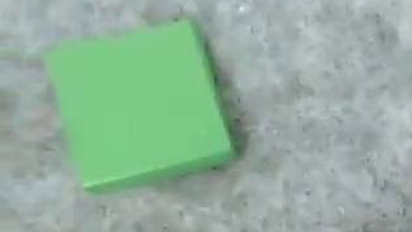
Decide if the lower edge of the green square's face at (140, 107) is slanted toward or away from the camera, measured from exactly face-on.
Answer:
Toward.
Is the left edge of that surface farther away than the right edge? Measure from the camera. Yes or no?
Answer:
Yes.
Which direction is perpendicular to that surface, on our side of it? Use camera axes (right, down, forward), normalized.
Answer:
(-0.20, -0.33, -0.92)
